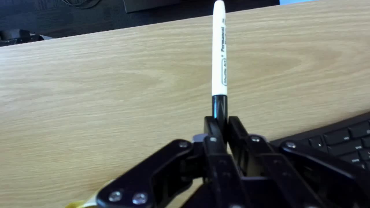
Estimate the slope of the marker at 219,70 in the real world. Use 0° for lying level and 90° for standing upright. 19 degrees
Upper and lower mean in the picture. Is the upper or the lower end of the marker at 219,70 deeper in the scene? upper
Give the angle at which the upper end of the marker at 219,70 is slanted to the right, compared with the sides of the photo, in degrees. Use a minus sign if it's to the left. -1
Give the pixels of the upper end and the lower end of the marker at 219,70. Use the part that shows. 219,0 and 220,133
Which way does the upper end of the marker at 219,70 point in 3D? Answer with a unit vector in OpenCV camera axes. x=0.02, y=-0.98, z=0.18
